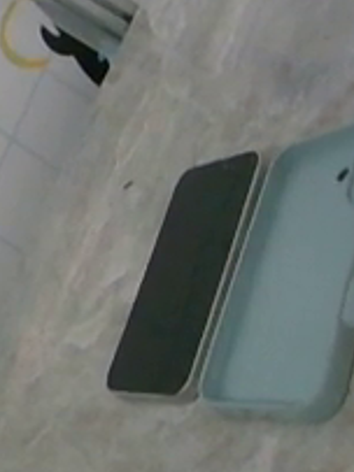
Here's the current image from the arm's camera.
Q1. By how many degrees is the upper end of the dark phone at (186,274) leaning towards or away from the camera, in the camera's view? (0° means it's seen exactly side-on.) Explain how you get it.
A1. Ends: upper (233,146); lower (139,403)
Axis, lower to upper (right, down, forward): x=0.32, y=-0.87, z=0.37
Result: 20 degrees away.

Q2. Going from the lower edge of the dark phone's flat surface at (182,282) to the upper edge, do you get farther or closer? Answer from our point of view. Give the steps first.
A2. Normal (right, down, forward): x=-0.75, y=-0.47, z=-0.46
Result: Farther.

